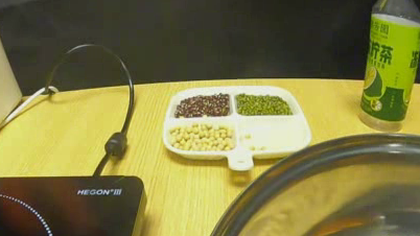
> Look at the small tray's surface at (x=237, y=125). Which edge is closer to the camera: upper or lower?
Lower.
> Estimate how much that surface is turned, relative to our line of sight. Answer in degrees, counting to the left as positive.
5
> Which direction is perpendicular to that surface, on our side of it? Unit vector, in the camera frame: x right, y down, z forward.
[-0.10, -0.86, -0.50]
